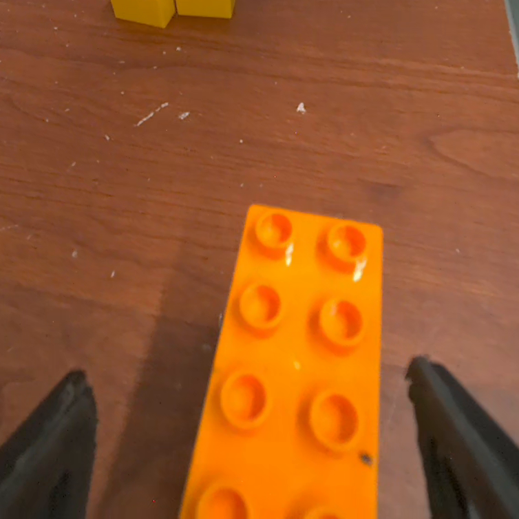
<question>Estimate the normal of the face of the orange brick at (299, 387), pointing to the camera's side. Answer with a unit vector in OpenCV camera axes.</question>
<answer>[-0.02, -0.45, -0.89]</answer>
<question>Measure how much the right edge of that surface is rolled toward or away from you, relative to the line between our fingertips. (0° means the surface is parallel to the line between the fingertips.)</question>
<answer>1 degree toward me</answer>
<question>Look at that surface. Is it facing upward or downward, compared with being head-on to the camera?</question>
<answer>Upward</answer>
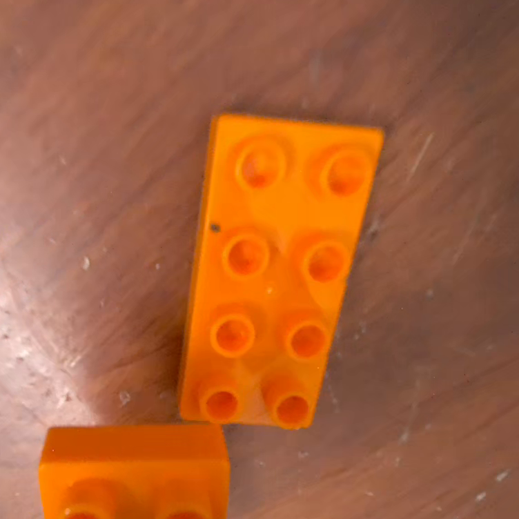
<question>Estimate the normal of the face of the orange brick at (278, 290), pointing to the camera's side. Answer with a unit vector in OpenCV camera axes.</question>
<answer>[0.26, 0.30, -0.92]</answer>
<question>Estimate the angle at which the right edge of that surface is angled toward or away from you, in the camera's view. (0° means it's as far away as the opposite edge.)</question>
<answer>18 degrees away from me</answer>
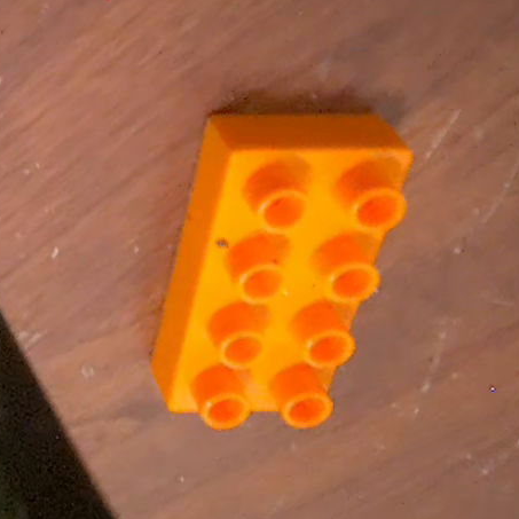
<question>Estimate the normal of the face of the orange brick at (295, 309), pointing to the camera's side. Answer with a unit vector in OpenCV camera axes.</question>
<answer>[0.30, 0.72, -0.63]</answer>
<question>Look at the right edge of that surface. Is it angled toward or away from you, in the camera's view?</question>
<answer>Away from me</answer>
